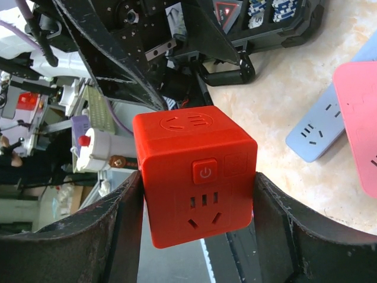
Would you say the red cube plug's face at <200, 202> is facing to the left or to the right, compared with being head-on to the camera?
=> to the right
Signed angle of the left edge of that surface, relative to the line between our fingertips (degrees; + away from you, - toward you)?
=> -16
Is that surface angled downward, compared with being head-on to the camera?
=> yep
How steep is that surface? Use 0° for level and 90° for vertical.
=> 75 deg
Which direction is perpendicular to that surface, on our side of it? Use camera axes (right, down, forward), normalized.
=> [0.21, 0.39, -0.89]
